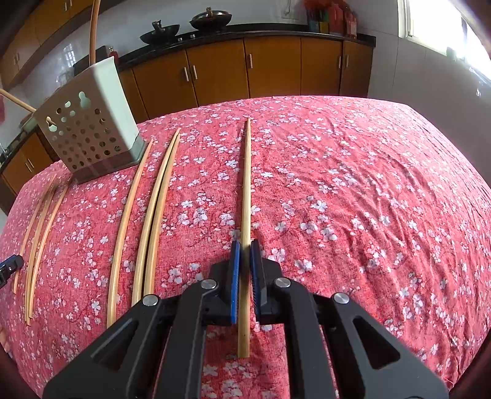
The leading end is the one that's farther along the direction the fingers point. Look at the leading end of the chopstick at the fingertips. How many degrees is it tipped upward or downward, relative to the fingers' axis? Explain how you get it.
Ends: upper (248, 117); lower (243, 357)
Axis, lower to upper (right, down, forward): x=0.02, y=-0.76, z=0.65
Fingers: x=0.00, y=-0.26, z=0.97
Result: Upward by 34°.
